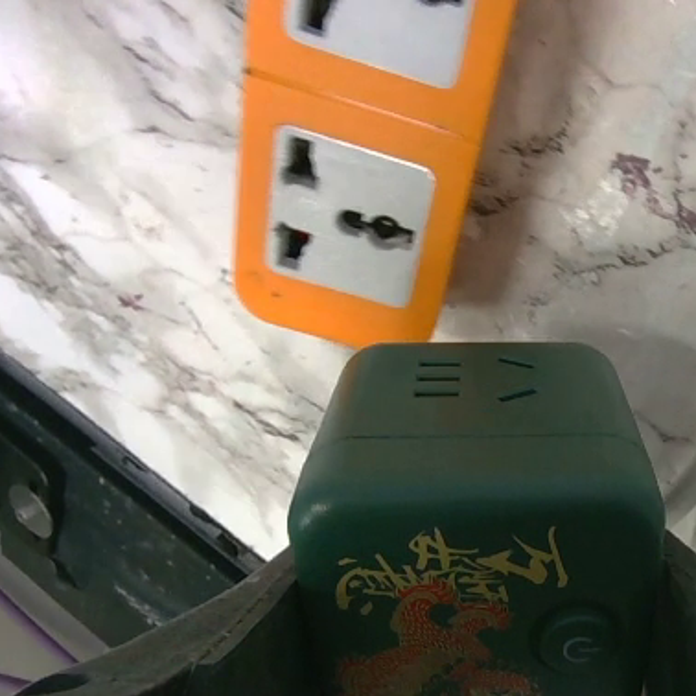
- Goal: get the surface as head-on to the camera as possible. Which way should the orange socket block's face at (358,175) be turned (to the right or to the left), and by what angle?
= turn it to the right by 16 deg
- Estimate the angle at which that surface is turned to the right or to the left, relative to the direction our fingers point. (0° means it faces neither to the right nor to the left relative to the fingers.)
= to the left by 4 deg
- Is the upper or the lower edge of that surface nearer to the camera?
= the upper edge
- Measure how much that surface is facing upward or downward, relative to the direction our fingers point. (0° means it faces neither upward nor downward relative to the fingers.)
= upward by 14 deg
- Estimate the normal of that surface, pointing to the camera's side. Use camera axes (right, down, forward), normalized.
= (-0.27, 0.47, -0.84)
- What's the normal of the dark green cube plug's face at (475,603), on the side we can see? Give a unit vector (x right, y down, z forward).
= (-0.17, 0.37, -0.91)
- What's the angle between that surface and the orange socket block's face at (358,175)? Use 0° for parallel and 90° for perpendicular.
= 9 deg
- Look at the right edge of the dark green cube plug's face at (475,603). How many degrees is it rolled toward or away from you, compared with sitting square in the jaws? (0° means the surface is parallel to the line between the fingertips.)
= away from me by 3 deg
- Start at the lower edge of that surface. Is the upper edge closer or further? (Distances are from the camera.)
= closer
